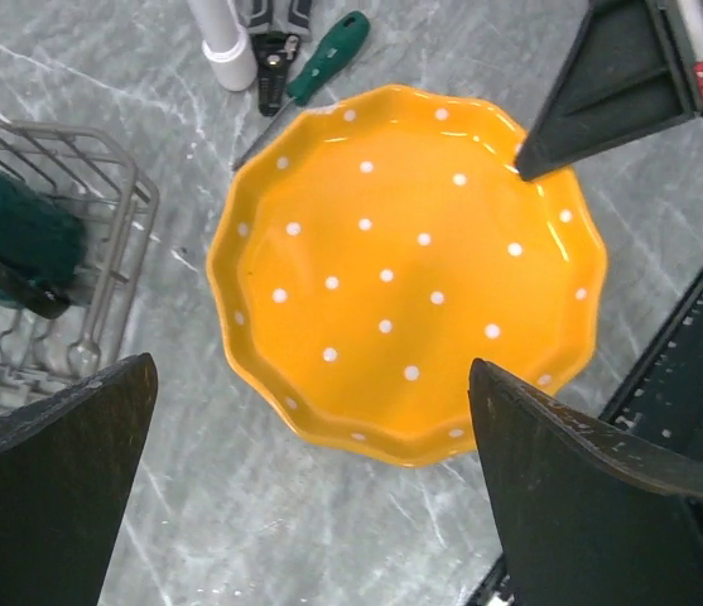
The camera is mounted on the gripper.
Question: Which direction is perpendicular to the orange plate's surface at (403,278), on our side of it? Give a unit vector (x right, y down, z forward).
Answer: [0.00, -0.28, -0.96]

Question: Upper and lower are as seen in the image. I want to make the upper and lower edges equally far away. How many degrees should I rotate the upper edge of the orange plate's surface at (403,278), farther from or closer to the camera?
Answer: Turn it closer to the camera by 19 degrees

